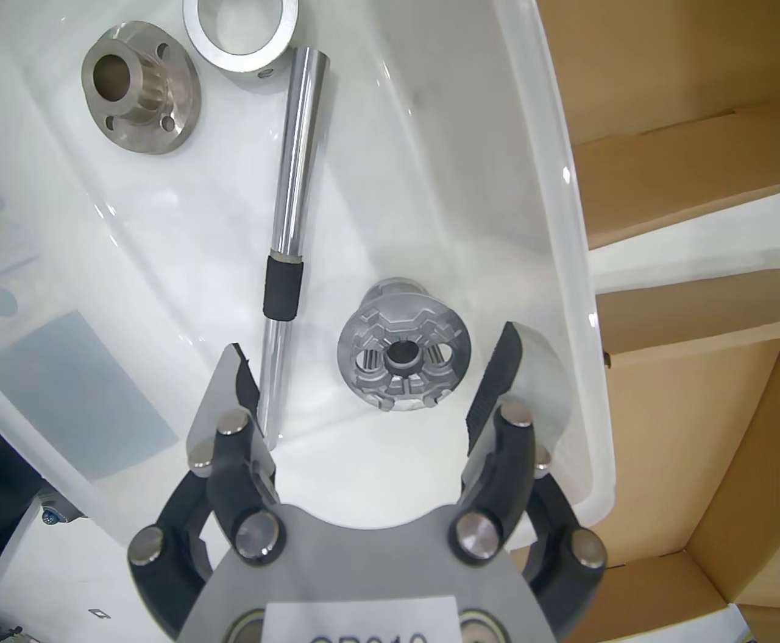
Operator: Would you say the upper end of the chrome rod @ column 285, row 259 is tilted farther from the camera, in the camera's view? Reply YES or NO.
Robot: NO
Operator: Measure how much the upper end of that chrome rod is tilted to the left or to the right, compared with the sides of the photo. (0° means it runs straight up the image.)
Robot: 6° to the right
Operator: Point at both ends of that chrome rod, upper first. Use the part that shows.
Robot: column 311, row 48 and column 267, row 446
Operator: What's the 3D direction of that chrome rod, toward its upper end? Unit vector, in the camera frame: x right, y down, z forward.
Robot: (0.23, -0.89, -0.40)
